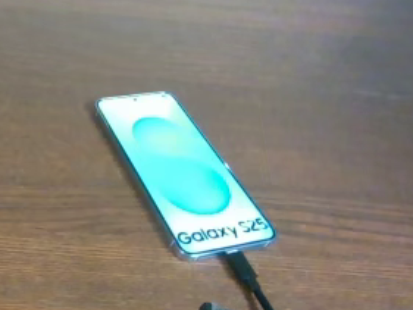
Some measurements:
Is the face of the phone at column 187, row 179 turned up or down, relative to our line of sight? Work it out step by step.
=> Normal (right, down, forward): (0.37, -0.68, -0.64)
Result: Up.
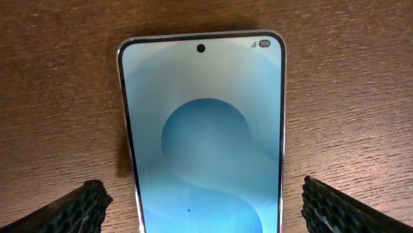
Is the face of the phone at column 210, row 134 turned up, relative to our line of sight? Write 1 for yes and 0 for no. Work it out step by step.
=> Normal (right, down, forward): (0.01, 0.22, -0.98)
Result: 0
